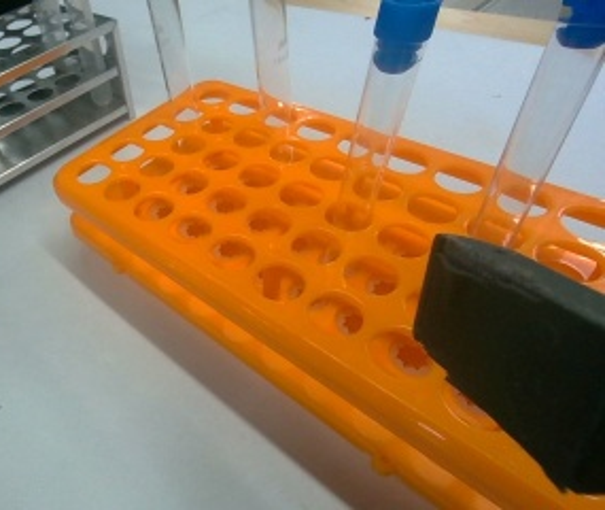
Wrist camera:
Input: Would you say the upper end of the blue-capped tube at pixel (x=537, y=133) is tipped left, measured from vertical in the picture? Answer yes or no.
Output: No.
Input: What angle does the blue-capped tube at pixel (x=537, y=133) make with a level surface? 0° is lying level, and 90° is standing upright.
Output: 82°.
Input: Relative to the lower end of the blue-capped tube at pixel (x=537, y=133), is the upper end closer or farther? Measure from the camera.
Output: Closer.
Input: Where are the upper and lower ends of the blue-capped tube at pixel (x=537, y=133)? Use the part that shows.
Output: (x=595, y=0) and (x=492, y=242)
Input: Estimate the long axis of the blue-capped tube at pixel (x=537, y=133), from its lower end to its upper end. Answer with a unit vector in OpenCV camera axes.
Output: (0.07, -0.79, -0.61)
